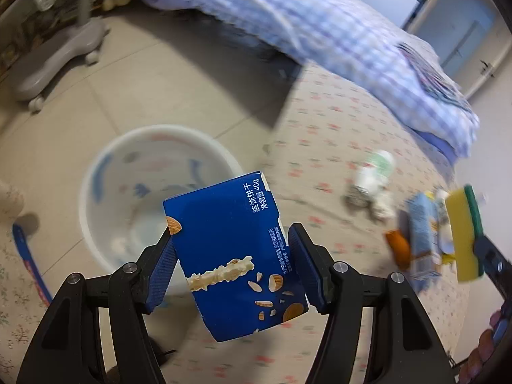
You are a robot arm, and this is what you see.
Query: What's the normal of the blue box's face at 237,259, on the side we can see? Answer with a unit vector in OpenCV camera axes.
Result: x=0.14, y=-0.24, z=-0.96
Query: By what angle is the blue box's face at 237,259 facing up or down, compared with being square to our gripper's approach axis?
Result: up by 34°
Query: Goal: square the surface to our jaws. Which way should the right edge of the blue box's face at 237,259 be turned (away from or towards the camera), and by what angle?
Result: turn it towards the camera by 2°
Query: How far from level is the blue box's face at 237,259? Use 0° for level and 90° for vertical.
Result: 11°
